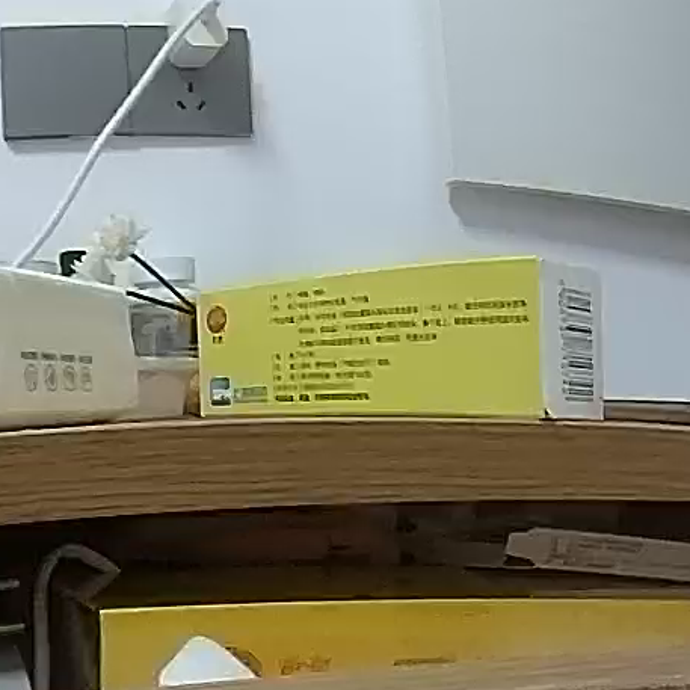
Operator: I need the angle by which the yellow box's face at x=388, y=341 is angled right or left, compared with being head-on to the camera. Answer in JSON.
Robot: {"direction": "left", "degrees": 39}
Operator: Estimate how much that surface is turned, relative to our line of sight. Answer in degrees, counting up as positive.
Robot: 3
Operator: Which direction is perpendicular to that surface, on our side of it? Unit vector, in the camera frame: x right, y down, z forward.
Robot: x=-0.66, y=-0.03, z=-0.75
